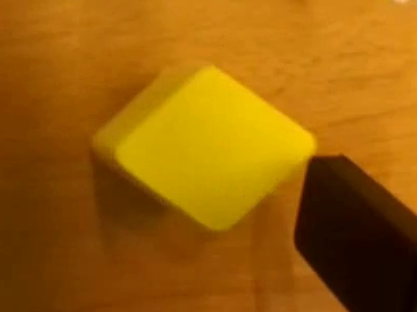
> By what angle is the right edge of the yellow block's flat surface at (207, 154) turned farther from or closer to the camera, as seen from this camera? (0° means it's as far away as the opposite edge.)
15 degrees farther
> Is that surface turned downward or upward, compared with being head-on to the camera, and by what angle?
1 degree up
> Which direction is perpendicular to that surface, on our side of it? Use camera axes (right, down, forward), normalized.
(0.25, -0.01, -0.97)
